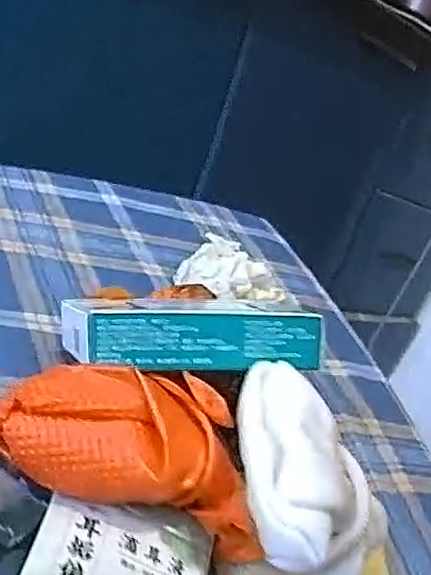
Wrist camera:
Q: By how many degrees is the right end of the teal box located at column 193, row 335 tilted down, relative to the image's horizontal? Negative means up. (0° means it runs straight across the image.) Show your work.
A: Ends: right column 325, row 336; left column 59, row 337
Result: 0
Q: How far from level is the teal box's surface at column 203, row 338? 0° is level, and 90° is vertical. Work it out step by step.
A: Normal (right, down, forward): (0.38, 0.03, -0.92)
Up: (0.40, -0.82, -0.41)
Result: 59°
